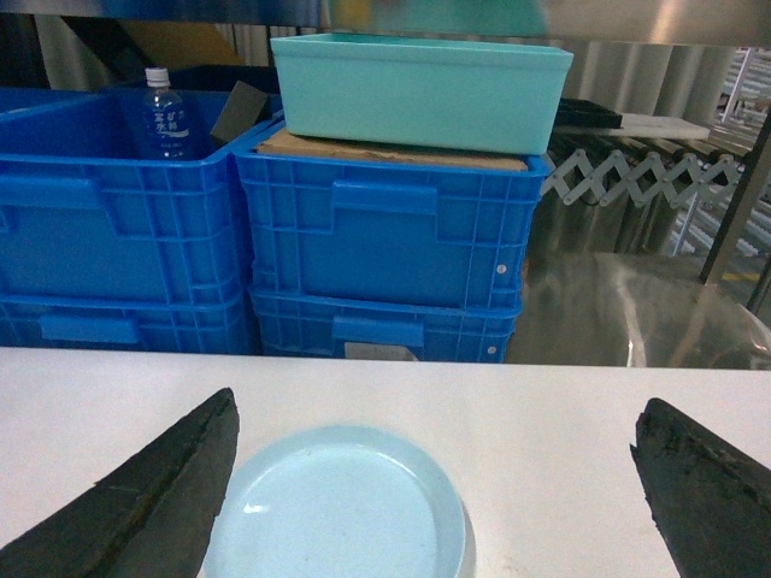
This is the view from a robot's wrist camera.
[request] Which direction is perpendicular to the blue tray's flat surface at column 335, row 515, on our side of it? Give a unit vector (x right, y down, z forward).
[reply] (0.03, -0.88, -0.48)
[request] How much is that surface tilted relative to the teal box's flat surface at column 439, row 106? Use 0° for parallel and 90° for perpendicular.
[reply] 84 deg.
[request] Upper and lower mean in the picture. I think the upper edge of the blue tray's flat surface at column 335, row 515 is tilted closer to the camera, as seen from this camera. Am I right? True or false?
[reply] False.
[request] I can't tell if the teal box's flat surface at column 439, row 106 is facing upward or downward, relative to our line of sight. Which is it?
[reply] Down.
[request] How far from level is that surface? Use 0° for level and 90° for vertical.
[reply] 85 deg.
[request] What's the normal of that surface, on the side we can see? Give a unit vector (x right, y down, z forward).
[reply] (-0.18, 0.55, -0.81)
